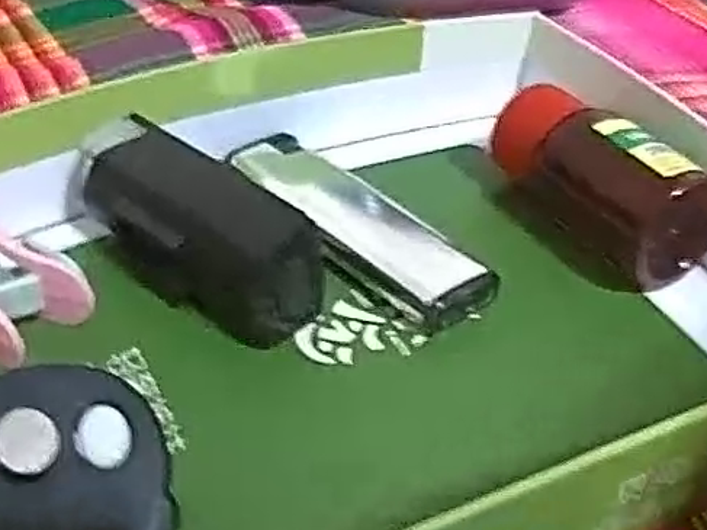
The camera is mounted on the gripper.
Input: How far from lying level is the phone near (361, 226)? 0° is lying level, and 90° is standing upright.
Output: 2 deg
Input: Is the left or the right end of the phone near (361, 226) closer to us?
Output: the right end
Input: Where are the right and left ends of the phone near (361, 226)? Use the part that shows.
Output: (474, 322) and (248, 133)
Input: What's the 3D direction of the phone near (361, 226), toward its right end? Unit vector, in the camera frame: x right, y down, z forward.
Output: [0.58, 0.53, -0.62]
